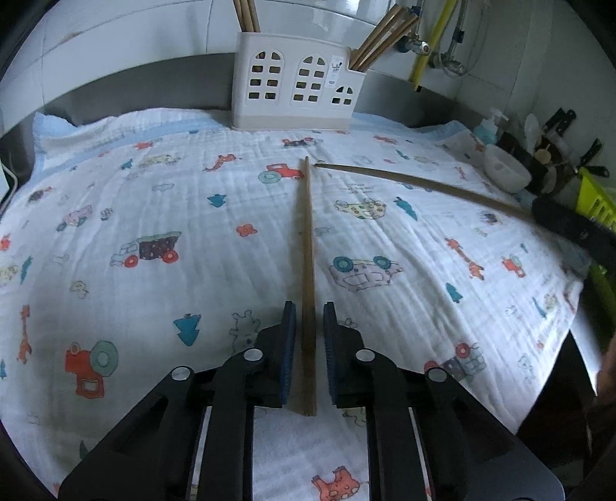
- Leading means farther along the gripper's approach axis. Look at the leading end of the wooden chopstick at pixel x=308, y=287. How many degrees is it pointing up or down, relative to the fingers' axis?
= Up by 33 degrees
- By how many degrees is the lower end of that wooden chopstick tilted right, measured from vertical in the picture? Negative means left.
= 0
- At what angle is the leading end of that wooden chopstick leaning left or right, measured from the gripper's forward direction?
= 0 degrees
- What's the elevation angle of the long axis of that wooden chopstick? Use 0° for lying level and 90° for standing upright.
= 1 degree
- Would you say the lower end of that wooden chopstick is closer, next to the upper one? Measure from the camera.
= Yes
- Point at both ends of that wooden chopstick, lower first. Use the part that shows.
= x=309, y=416 and x=307, y=157
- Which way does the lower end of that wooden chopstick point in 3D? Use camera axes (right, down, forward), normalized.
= x=0.00, y=0.76, z=-0.65
